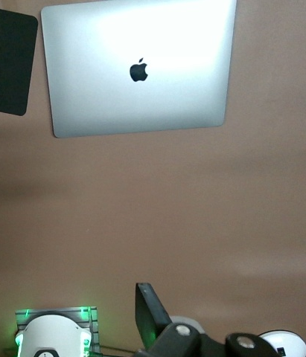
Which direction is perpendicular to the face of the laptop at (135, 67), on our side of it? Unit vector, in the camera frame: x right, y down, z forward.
(0.24, 0.35, -0.91)

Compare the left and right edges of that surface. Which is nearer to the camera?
Left

